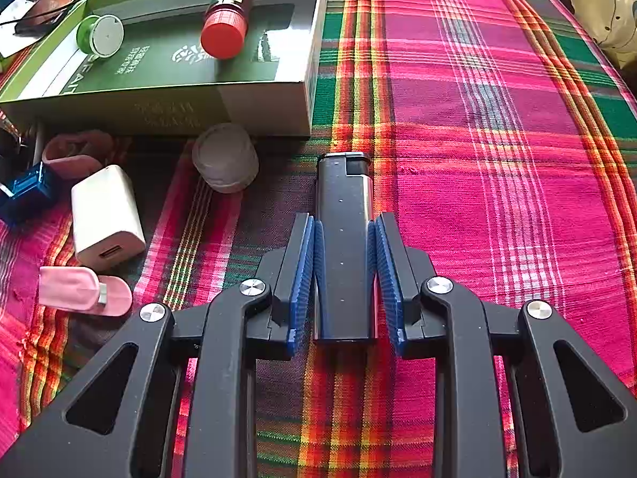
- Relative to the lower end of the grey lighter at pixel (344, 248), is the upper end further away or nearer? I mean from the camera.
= Further away.
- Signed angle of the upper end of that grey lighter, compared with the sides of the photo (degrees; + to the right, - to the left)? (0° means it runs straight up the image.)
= 0
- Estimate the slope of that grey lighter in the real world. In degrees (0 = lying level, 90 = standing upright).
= 1 degree.
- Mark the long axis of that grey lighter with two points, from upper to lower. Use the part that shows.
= (343, 152) and (344, 343)
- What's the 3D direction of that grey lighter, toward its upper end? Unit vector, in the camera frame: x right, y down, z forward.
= [0.03, -0.94, 0.35]
